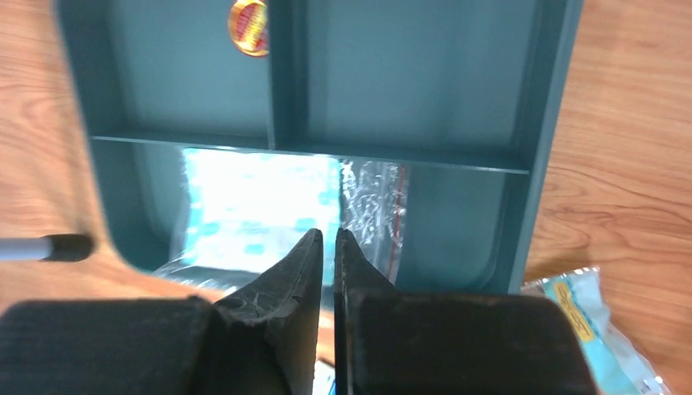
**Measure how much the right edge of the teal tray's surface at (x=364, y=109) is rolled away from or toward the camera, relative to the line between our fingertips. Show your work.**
Normal (right, down, forward): [-0.26, 0.33, -0.91]
Line between the fingertips: [1.00, -0.01, 0.00]
Result: toward the camera by 15°

